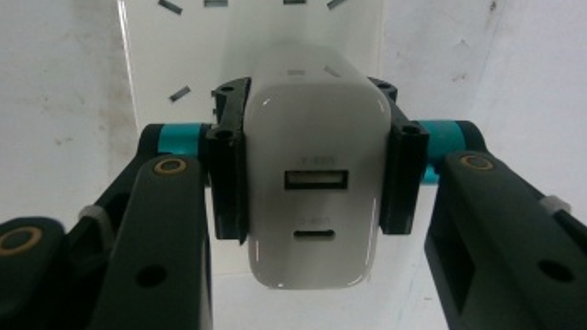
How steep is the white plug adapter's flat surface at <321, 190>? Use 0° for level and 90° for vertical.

5 deg

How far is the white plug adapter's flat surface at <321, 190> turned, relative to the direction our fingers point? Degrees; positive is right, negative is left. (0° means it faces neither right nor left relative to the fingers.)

1

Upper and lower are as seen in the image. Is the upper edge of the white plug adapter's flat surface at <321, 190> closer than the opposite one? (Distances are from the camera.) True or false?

True

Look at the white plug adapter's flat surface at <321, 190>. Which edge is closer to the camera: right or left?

Left

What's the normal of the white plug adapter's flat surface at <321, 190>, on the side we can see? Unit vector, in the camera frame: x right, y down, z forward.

(0.08, 0.35, -0.93)

